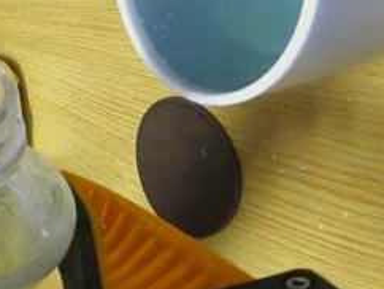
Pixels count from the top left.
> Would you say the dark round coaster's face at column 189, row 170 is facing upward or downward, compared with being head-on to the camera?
down
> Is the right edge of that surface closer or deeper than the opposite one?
closer
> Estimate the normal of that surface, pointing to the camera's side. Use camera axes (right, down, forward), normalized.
(-0.72, 0.27, -0.64)
